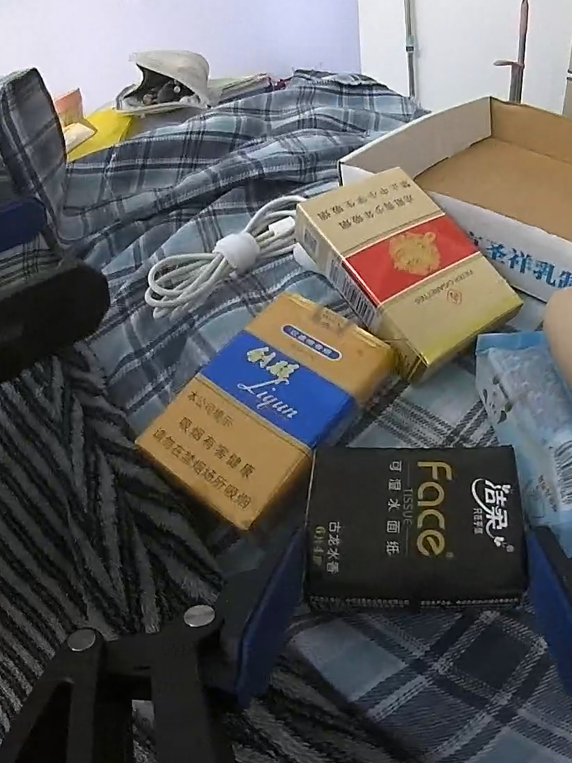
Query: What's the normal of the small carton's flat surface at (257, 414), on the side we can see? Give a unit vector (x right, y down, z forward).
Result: (-0.09, -0.56, -0.82)
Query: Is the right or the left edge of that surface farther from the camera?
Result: Left.
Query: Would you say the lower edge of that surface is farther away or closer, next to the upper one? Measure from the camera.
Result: Closer.
